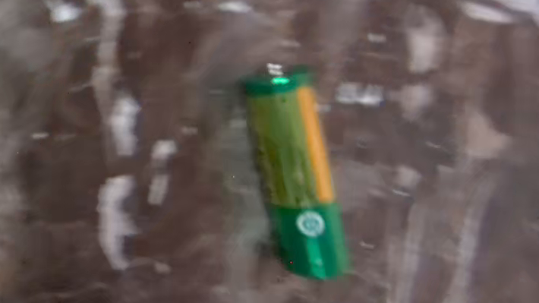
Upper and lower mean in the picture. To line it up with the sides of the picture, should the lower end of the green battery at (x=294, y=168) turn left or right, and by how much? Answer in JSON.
{"turn": "left", "degrees": 11}

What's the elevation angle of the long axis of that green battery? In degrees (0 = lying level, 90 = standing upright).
1°

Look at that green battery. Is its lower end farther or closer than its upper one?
farther

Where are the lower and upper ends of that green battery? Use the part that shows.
(x=316, y=279) and (x=273, y=65)

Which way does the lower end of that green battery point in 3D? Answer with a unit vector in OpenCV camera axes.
(0.16, 0.94, 0.29)

